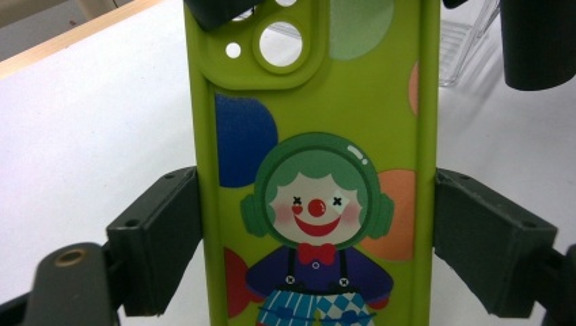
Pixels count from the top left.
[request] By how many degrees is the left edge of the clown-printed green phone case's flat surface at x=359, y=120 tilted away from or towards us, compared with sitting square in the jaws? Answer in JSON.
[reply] {"direction": "away", "degrees": 2}
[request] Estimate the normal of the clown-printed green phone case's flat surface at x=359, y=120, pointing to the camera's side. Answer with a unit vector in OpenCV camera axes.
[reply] [-0.04, 0.09, -0.99]
